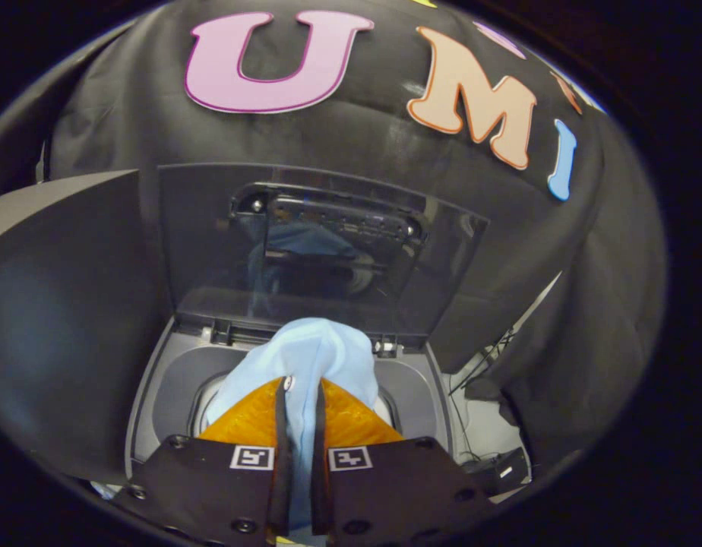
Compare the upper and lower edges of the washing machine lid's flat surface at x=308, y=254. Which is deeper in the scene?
Lower
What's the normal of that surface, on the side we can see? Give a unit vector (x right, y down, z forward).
x=0.16, y=0.54, z=-0.83
